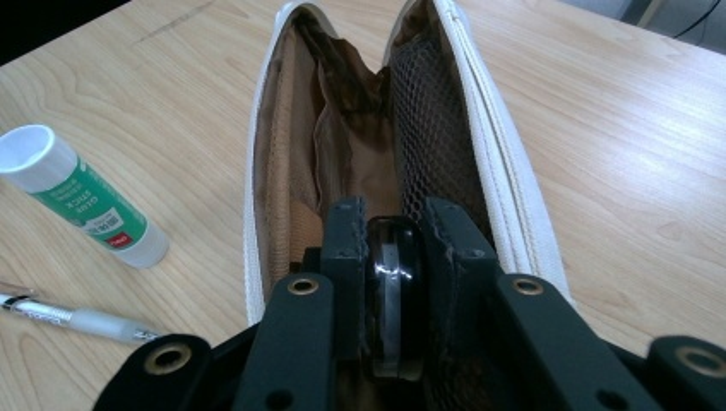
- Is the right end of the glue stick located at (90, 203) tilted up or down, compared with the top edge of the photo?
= Down
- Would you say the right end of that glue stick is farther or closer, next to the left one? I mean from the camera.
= Farther
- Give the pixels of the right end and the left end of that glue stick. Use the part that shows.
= (158, 260) and (4, 135)
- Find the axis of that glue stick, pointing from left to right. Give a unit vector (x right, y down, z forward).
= (0.06, 0.55, 0.84)
